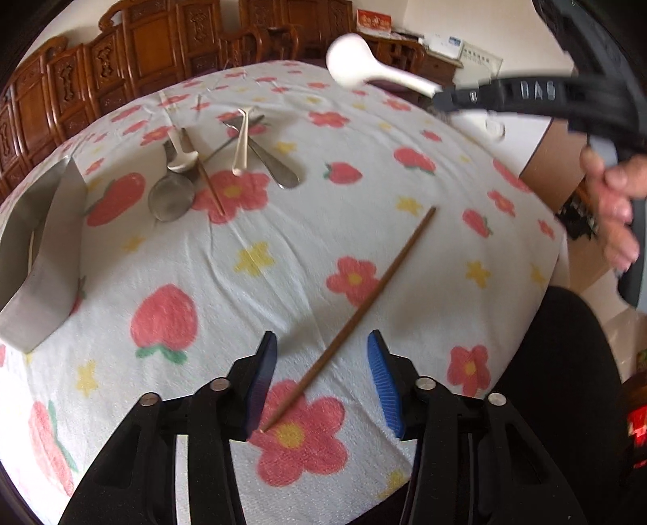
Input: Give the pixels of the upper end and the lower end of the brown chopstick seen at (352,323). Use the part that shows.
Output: (434,207) and (261,431)
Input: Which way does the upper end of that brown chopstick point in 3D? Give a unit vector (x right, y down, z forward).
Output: x=0.61, y=-0.62, z=0.49
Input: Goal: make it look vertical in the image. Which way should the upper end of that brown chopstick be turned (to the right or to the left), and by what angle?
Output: turn it 38° left
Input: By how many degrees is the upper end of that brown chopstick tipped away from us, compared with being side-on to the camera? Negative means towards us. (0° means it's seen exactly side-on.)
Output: 33
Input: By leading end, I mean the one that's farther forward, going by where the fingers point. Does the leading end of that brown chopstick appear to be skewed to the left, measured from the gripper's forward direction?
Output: no
